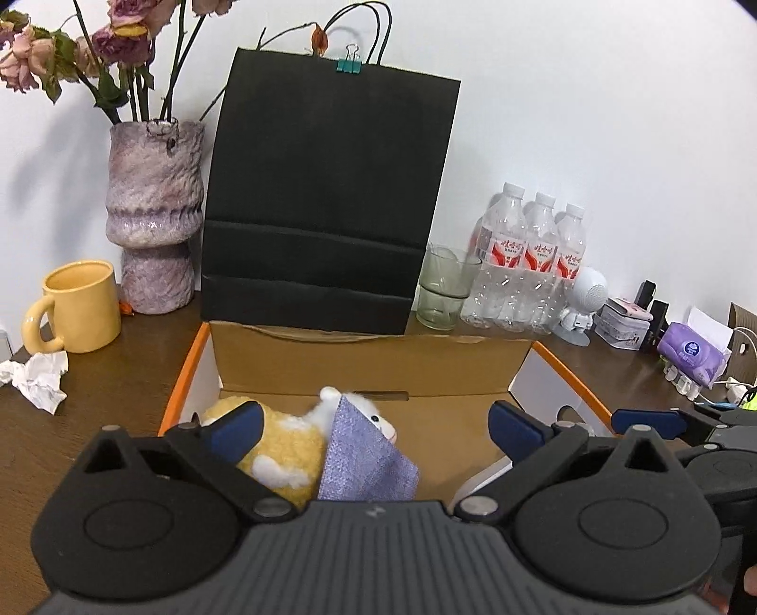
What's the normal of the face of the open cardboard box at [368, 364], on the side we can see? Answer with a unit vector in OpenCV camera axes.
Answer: [0.22, 0.43, -0.88]
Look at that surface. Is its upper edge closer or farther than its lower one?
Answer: Closer
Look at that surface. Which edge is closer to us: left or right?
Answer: Left
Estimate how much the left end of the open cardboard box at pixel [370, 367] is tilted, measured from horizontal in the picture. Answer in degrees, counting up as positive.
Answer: 0
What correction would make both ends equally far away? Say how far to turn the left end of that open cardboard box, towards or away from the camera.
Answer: Turn it 17 deg away from the camera
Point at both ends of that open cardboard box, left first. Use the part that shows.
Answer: [208, 363] and [532, 364]
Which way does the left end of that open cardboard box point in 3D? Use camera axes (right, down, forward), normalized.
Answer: [-0.97, -0.04, -0.26]
